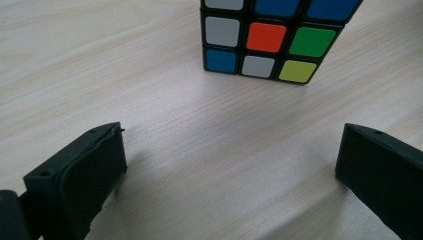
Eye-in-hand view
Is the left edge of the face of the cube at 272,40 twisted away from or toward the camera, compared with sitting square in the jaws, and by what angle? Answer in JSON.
{"direction": "away", "degrees": 10}

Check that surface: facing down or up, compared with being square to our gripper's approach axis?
Down.

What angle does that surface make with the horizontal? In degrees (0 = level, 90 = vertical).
87 deg.

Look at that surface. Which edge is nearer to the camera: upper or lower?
Upper.

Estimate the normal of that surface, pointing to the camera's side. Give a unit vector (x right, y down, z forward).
x=-0.18, y=0.86, z=-0.47

